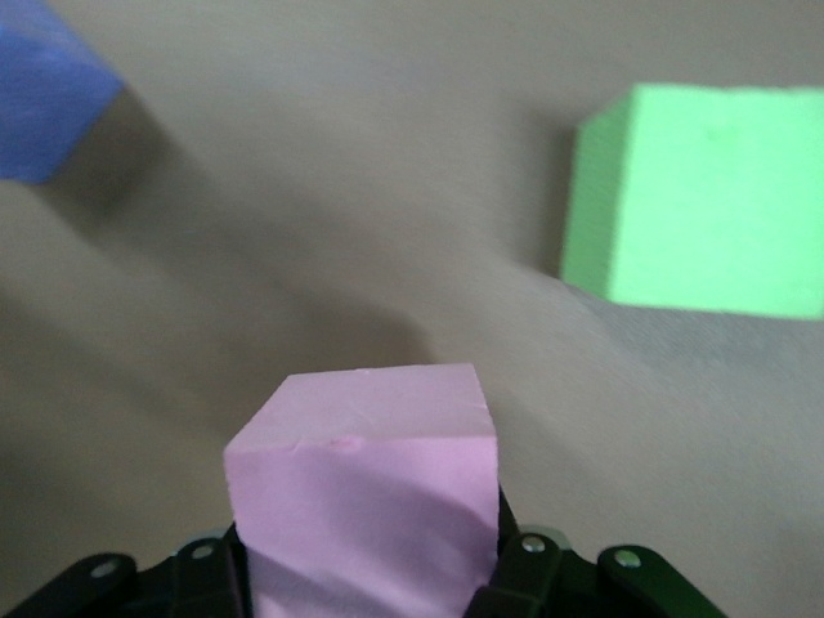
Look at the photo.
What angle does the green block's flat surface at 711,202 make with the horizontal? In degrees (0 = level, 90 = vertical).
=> 2°
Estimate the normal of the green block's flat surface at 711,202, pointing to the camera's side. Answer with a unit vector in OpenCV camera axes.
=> (-0.12, 0.14, -0.98)
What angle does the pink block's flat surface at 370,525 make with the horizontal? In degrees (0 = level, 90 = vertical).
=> 3°
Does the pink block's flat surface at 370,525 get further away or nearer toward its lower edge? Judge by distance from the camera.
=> Further away
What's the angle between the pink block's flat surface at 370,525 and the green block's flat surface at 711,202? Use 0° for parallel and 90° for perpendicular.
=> 5°
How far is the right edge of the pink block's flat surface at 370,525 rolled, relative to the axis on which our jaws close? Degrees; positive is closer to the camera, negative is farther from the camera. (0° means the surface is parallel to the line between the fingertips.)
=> 2
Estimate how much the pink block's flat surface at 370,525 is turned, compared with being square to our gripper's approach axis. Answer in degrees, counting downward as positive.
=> 3
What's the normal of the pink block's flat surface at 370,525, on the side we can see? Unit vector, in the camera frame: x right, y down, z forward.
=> (-0.03, 0.16, -0.99)
